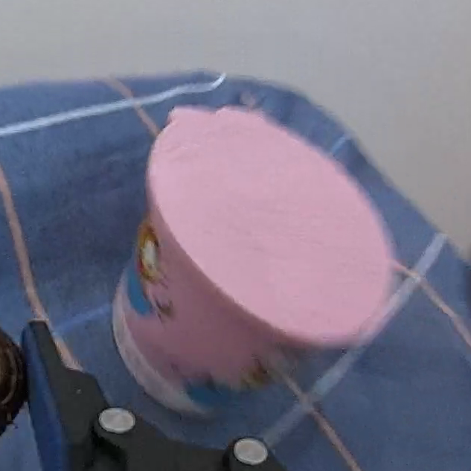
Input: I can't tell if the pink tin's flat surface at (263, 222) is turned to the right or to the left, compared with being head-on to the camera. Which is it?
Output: Right.
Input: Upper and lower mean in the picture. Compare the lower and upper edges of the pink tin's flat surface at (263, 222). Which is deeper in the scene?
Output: Upper.
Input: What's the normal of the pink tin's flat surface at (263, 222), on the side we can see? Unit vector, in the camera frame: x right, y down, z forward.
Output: [0.44, -0.62, -0.65]
